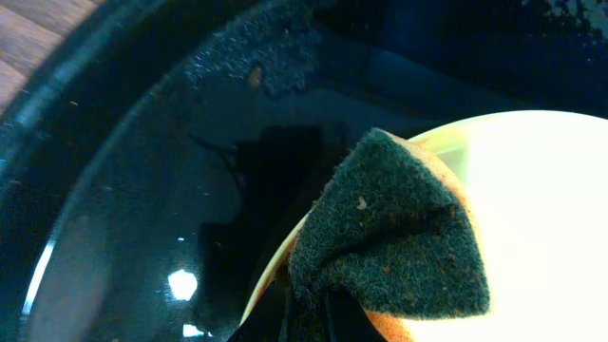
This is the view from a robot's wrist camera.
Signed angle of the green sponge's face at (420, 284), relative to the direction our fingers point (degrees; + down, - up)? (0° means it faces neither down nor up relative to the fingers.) -22
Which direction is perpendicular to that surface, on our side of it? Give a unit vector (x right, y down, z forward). (-0.06, 0.07, -1.00)
